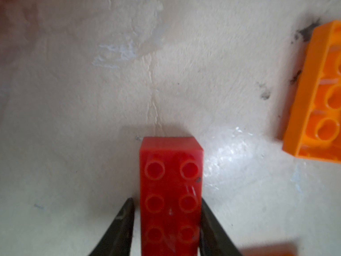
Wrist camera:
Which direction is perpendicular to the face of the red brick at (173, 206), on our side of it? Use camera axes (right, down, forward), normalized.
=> x=0.05, y=0.20, z=-0.98
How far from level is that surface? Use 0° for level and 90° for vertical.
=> 2 degrees.
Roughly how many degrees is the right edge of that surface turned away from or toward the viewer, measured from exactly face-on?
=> Away by 5 degrees.
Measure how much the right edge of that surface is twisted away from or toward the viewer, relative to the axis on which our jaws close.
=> Away by 1 degree.
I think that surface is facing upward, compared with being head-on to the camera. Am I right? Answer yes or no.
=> No.
